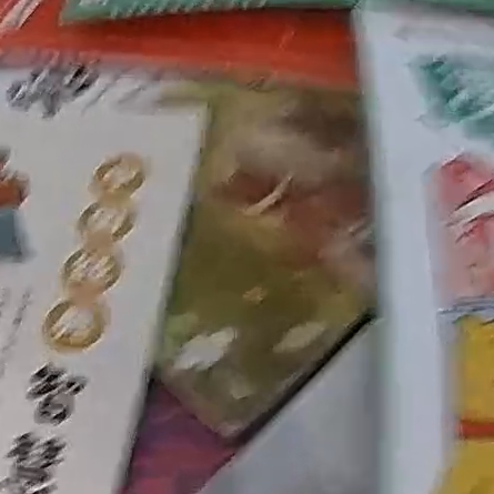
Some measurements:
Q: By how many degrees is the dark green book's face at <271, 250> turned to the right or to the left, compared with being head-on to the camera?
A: 4 deg left
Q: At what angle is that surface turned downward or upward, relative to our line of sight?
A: 39 deg up
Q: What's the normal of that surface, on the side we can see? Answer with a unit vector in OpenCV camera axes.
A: (-0.08, -0.63, -0.77)
